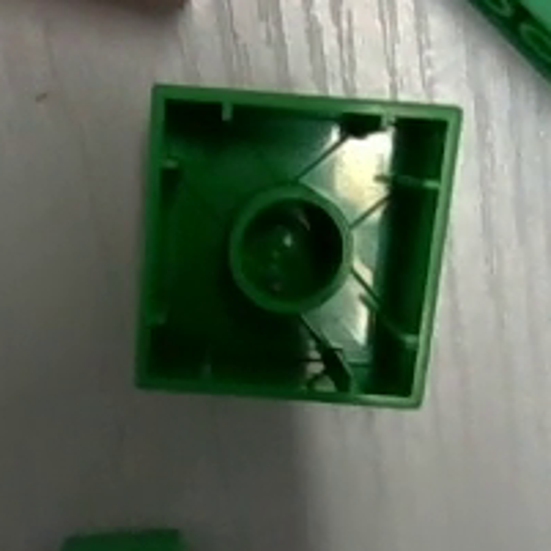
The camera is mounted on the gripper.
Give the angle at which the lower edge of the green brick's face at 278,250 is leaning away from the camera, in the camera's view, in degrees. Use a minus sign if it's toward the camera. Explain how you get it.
Normal (right, down, forward): (0.11, 0.00, -0.99)
Result: -1
